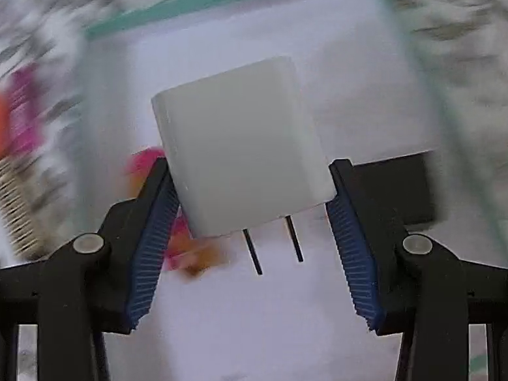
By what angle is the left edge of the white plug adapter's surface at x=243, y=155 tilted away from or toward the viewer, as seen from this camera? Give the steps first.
Normal (right, down, forward): (-0.04, 0.16, -0.99)
Result: away by 4 deg

